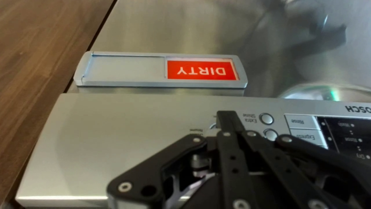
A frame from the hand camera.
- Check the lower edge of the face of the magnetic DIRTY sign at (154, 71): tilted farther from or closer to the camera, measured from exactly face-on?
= closer to the camera
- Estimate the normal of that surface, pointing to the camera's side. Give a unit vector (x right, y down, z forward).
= (0.09, -0.69, -0.72)
